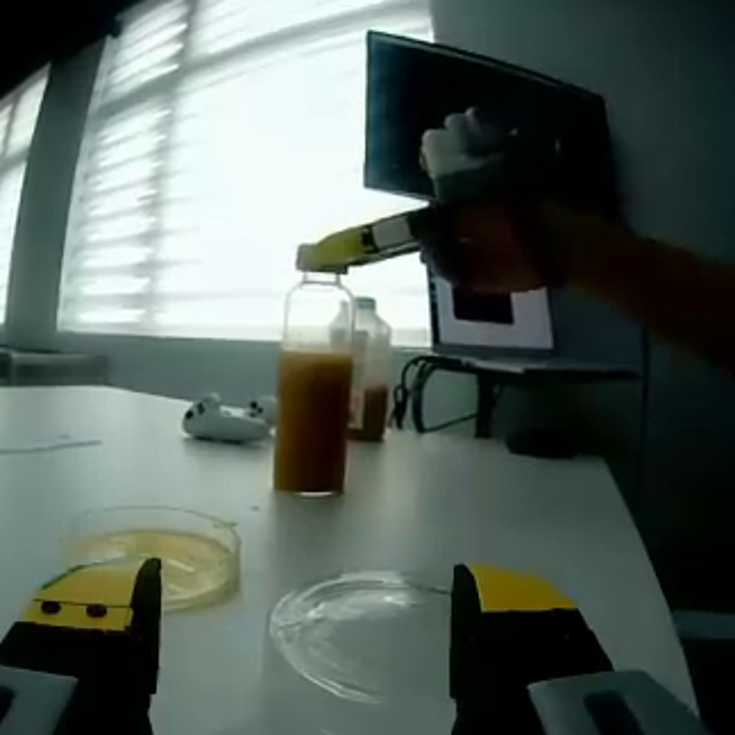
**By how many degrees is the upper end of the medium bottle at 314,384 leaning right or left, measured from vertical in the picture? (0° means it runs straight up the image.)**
5 degrees right

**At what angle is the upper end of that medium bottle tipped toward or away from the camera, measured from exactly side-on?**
3 degrees toward the camera

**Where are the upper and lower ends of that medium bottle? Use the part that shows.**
323,274 and 304,493

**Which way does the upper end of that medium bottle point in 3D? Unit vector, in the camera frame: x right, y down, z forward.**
(0.09, -1.00, -0.01)

